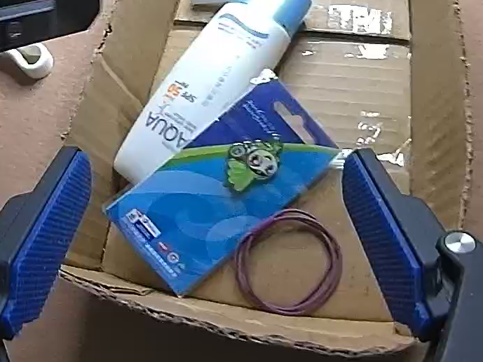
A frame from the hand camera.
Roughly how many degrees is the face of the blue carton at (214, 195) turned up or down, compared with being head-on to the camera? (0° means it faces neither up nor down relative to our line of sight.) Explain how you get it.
Normal (right, down, forward): [0.11, 0.04, -0.99]
Result: down by 4 degrees

